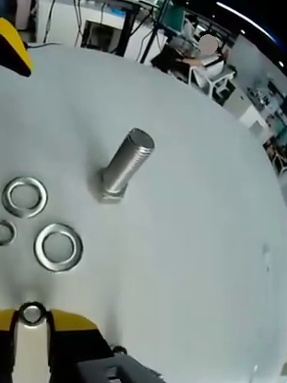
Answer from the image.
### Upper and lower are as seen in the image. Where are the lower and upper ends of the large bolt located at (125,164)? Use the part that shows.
(103,196) and (145,132)

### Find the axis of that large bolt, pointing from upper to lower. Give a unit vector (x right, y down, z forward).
x=-0.51, y=0.50, z=0.70

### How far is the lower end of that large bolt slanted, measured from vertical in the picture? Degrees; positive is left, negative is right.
33

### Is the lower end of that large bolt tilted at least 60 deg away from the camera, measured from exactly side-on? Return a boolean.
False

